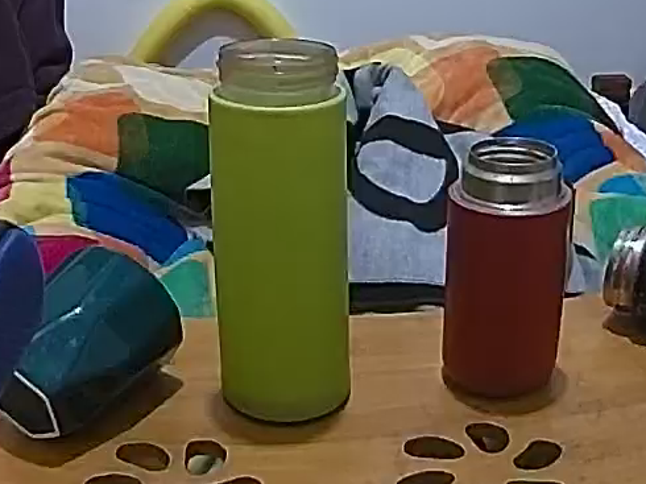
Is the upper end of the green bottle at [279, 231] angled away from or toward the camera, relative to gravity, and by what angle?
Away by 1°
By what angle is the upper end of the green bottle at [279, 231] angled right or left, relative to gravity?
Right by 2°
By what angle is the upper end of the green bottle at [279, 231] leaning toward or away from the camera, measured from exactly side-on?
Toward by 25°
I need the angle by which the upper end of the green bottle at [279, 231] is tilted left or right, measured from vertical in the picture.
0°
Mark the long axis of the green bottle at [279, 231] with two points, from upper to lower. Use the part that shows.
[282, 39] and [280, 422]
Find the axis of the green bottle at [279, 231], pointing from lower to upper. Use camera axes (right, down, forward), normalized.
x=0.03, y=-0.92, z=-0.40
